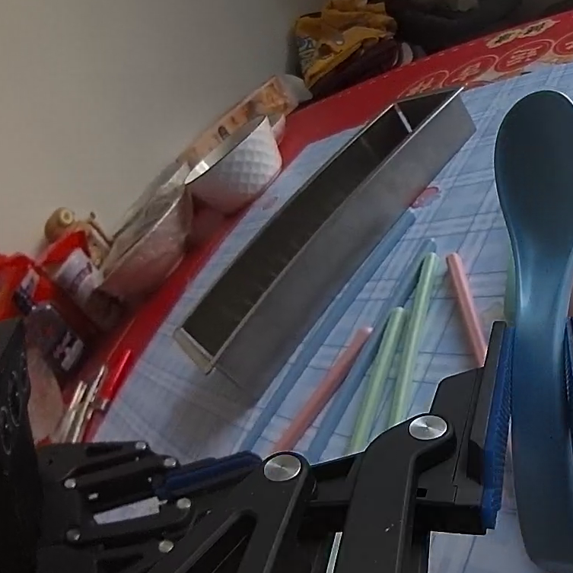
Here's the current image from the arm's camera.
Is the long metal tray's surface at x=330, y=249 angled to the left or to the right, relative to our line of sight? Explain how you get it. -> Normal (right, down, forward): x=0.51, y=0.21, z=-0.83
Result: right
